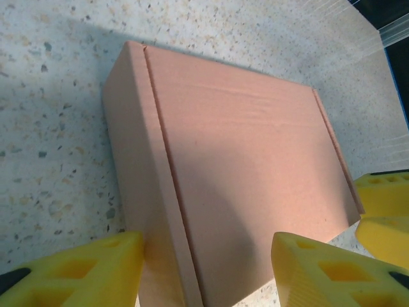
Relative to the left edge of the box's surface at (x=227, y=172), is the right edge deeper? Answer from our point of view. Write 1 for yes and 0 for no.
1
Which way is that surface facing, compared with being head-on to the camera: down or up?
up
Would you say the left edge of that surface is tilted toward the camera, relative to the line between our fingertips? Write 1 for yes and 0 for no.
1
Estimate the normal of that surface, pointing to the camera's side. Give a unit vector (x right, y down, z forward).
(0.60, -0.32, -0.73)
